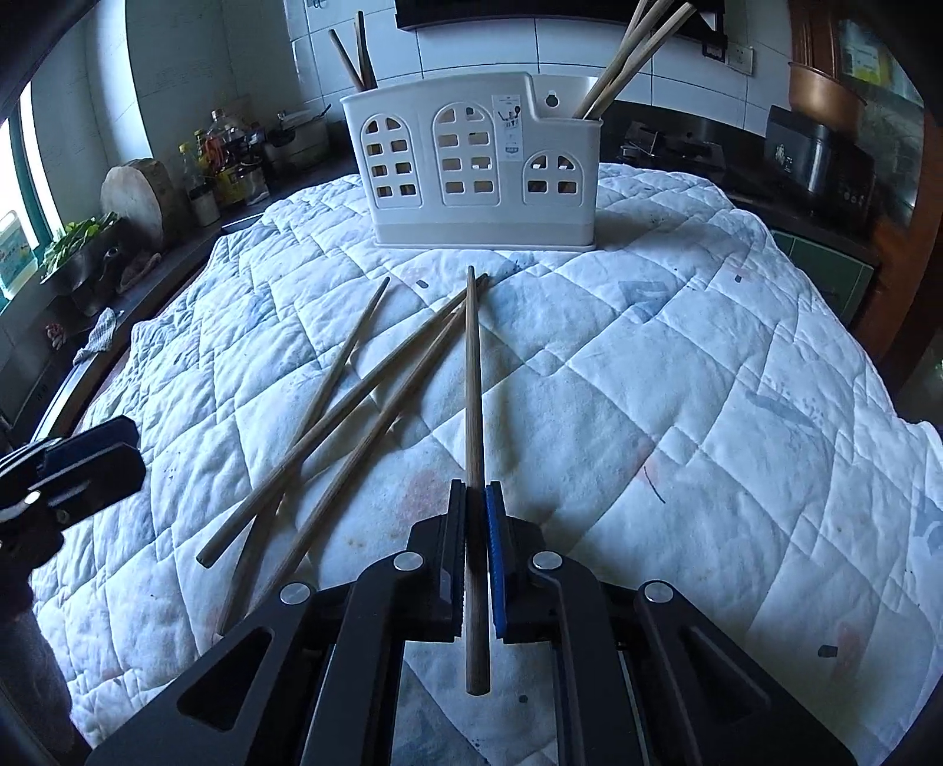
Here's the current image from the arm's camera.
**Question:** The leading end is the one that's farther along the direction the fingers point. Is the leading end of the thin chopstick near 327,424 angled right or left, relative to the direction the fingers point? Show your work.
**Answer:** Ends: upper 466,292; lower 202,565
Axis, lower to upper (right, down, forward): (0.52, -0.63, 0.58)
Fingers: (-0.01, -0.21, 0.98)
Result: Right

